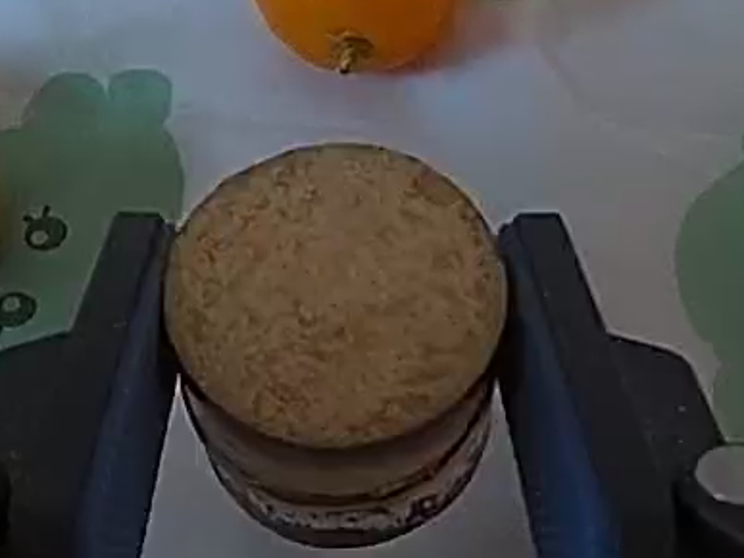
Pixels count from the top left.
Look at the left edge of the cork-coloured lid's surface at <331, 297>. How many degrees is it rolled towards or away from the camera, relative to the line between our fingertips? 2° away from the camera
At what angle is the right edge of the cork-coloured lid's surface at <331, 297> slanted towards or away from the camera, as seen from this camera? 2° towards the camera
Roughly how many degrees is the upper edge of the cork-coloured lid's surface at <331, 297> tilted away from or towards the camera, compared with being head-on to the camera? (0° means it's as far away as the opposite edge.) 21° away from the camera
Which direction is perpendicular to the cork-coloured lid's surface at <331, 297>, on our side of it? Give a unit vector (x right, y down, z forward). (0.00, -0.38, -0.93)
